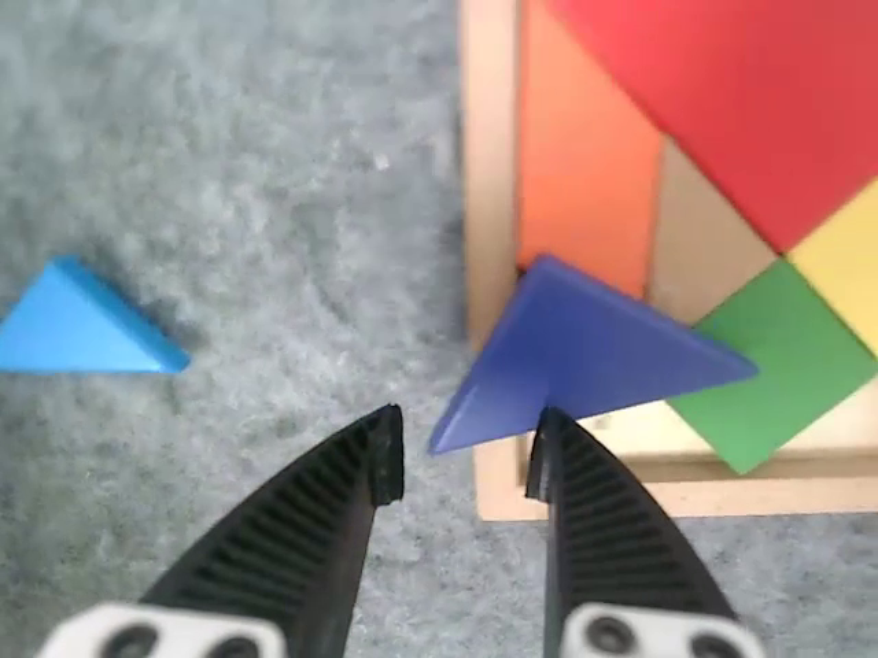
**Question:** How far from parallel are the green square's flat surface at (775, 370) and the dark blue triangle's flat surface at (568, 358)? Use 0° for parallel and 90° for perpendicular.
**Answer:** 3 degrees.

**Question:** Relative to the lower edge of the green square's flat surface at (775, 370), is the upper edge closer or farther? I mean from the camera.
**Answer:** Closer.

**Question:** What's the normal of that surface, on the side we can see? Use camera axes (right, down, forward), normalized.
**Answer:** x=-0.10, y=0.37, z=-0.93

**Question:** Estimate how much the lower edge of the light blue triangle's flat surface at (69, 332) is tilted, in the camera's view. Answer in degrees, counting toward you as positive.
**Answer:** -21

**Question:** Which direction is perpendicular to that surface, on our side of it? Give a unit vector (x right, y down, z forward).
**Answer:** x=-0.06, y=0.29, z=-0.95

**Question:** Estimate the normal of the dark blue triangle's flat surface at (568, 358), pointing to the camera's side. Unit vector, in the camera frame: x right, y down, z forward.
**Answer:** x=-0.06, y=0.39, z=-0.92

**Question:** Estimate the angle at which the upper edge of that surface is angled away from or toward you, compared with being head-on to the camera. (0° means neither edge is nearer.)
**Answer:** 26 degrees toward.

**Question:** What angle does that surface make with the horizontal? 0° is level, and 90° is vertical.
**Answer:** 2 degrees.

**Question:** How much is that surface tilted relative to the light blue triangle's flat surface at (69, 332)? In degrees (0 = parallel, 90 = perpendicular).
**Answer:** 6 degrees.

